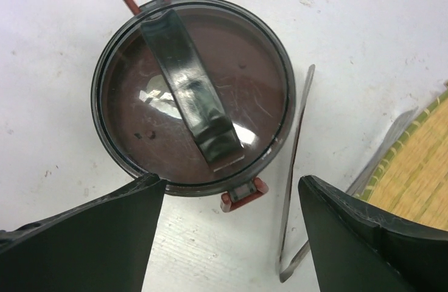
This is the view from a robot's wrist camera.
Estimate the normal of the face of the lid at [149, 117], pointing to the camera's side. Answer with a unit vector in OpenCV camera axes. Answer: (-0.11, -0.19, -0.98)
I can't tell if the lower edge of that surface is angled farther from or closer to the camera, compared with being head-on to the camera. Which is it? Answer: Closer to the camera.
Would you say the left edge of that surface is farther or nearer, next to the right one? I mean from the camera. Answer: Farther.
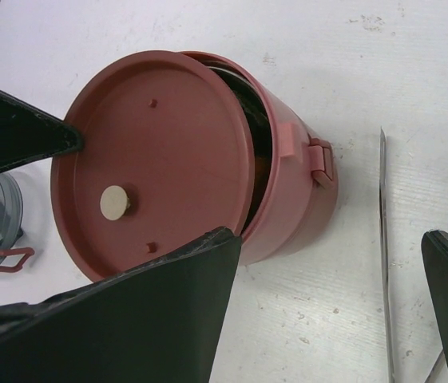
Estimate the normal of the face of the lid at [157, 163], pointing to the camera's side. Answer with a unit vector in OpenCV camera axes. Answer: (-0.55, -0.02, -0.83)
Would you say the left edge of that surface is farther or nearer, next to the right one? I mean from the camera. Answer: Farther.
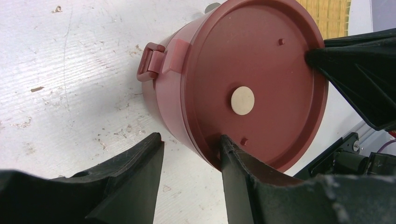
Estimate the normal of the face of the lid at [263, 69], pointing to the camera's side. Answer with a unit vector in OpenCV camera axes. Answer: (0.44, 0.12, -0.89)
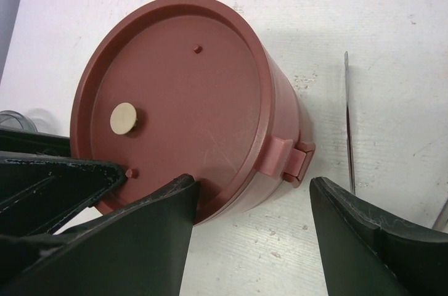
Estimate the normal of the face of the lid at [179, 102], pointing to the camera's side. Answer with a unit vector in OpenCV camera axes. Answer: (-0.46, -0.12, -0.88)
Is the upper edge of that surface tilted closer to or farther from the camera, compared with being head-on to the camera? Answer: Farther from the camera.
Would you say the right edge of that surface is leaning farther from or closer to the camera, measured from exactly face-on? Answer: Closer to the camera.
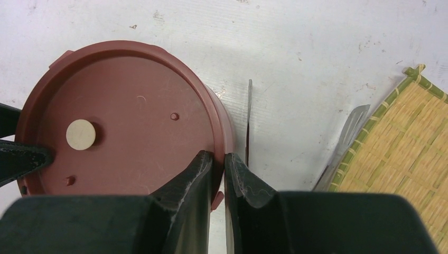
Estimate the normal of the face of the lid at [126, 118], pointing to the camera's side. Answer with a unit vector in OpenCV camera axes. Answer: (-0.08, -0.03, -1.00)
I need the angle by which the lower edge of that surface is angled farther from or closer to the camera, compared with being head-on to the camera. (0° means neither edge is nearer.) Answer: Closer to the camera by 4 deg.
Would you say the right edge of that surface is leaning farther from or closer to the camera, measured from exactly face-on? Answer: Closer to the camera.
